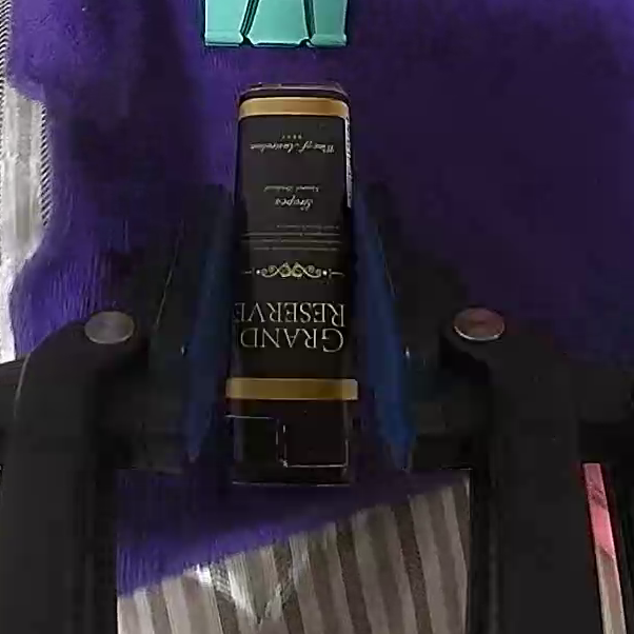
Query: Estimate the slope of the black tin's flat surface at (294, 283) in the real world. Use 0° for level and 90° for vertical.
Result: 7°
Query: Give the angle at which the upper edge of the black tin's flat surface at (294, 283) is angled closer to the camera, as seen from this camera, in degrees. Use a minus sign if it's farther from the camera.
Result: -9
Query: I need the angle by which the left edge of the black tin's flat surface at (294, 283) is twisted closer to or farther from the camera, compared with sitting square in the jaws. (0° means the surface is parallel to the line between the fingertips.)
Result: 0°
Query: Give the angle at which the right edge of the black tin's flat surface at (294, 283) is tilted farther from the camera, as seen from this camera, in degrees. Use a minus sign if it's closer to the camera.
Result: 1
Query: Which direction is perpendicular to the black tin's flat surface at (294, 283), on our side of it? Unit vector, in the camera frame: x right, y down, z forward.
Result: x=0.06, y=-0.11, z=-0.99
